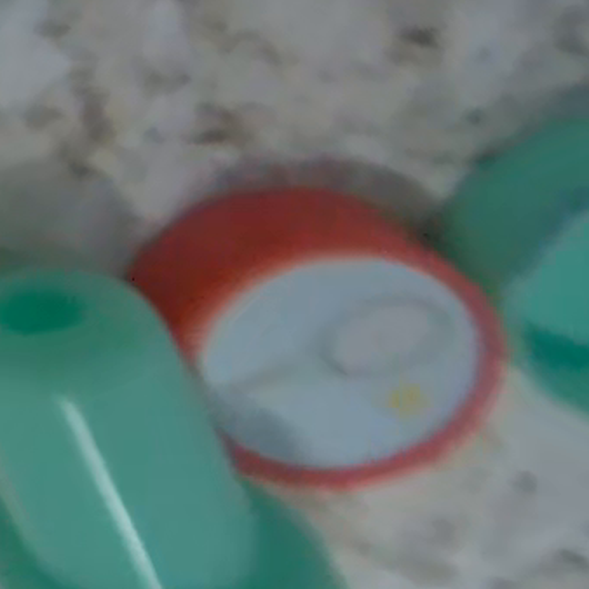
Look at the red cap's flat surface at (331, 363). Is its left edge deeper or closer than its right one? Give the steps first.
Normal (right, down, forward): [0.52, 0.53, -0.67]
Result: closer
